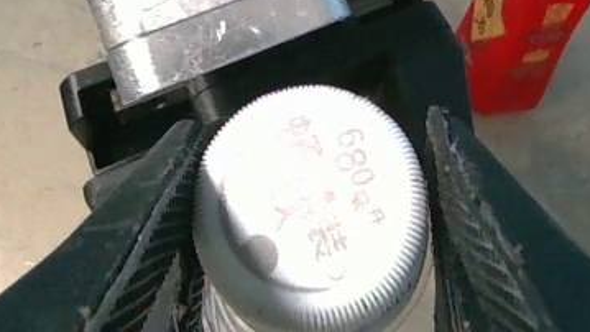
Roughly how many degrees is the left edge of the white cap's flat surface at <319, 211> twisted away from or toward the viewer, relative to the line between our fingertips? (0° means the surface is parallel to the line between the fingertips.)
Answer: away from the viewer by 2 deg
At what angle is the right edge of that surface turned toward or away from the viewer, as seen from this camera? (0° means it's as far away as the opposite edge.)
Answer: toward the viewer by 3 deg
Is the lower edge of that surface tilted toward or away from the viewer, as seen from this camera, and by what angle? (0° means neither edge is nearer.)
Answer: toward the viewer by 7 deg
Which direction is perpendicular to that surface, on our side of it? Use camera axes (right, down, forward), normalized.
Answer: x=-0.08, y=-0.18, z=-0.98
